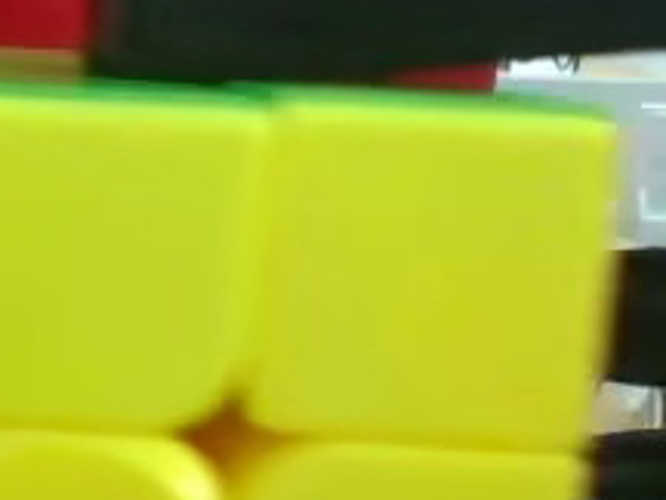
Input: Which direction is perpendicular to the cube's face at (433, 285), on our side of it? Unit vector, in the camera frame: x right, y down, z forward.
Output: (0.18, 0.12, -0.98)
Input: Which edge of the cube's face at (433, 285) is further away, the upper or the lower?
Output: Lower
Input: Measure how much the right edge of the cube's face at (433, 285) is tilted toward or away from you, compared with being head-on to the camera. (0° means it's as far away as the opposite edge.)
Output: Away by 13 degrees
